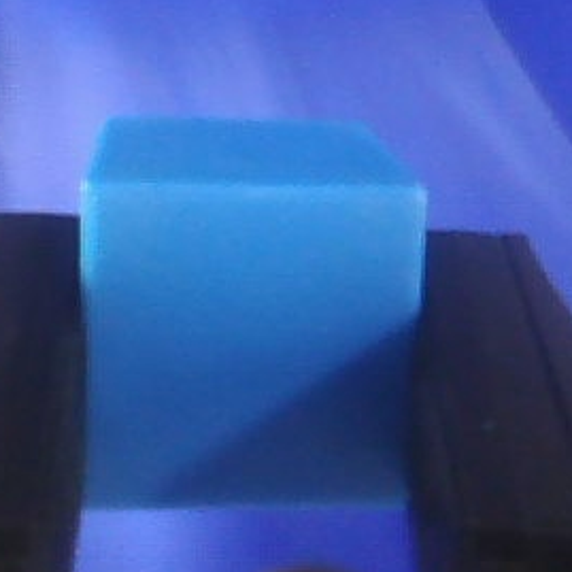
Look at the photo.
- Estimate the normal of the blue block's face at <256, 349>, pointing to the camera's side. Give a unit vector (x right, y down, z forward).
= (0.07, 0.48, -0.87)
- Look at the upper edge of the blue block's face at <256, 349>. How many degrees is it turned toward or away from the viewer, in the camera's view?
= 32° toward the viewer
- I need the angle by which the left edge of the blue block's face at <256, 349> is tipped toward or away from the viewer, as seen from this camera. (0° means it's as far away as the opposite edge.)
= 3° toward the viewer
